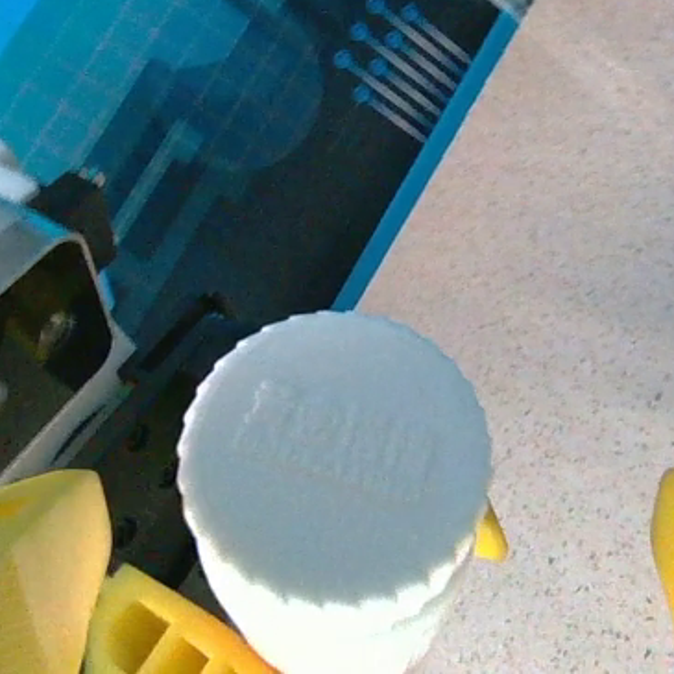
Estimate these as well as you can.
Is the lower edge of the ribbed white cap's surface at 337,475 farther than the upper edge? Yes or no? No.
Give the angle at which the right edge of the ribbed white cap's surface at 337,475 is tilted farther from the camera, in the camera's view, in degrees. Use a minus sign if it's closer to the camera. 1
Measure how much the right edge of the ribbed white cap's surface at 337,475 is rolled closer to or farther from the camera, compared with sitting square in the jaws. 4 deg farther from the camera.
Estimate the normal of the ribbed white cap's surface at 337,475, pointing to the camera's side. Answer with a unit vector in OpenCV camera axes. x=0.02, y=-0.50, z=-0.87
